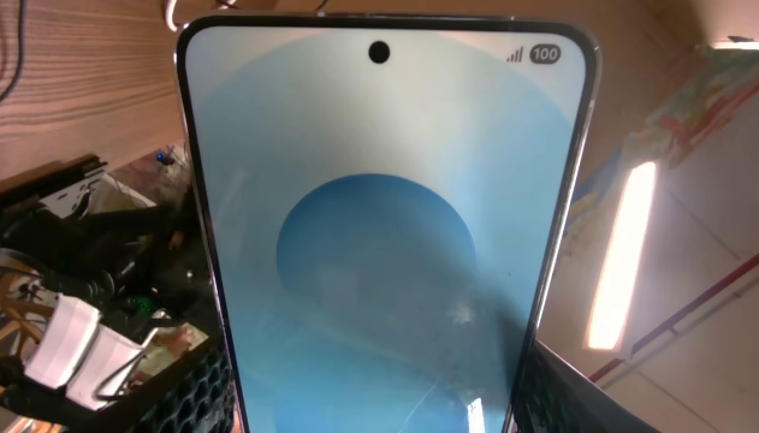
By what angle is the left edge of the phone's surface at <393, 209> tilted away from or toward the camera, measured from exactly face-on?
away by 1 deg
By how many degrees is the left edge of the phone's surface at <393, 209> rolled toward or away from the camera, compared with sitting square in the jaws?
away by 2 deg
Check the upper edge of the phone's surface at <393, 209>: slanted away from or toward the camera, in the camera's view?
toward
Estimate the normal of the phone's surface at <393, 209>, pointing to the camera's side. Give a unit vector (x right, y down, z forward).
x=-0.05, y=0.41, z=-0.91
